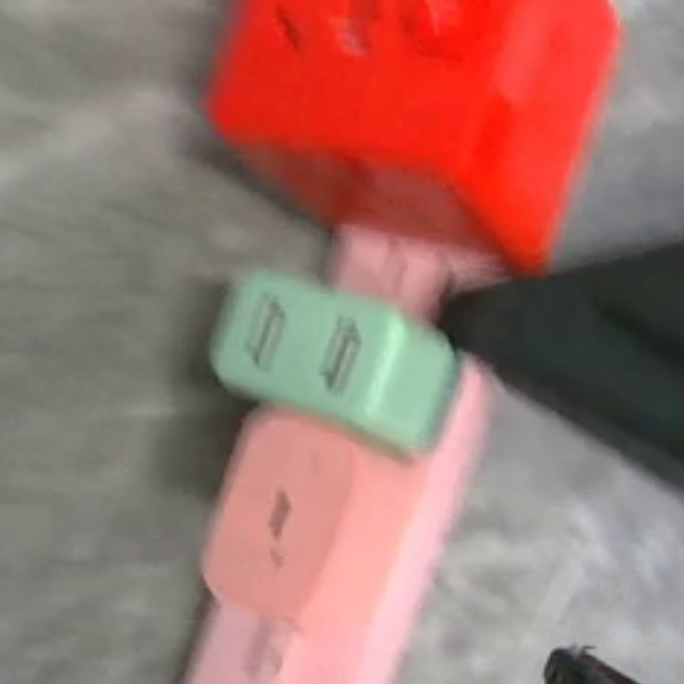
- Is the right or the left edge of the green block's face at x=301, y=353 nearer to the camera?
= Right
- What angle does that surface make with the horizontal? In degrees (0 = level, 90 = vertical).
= 70°
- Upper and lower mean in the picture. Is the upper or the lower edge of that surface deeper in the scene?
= Upper
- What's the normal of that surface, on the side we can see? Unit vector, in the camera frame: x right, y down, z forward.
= (-0.44, -0.26, -0.86)
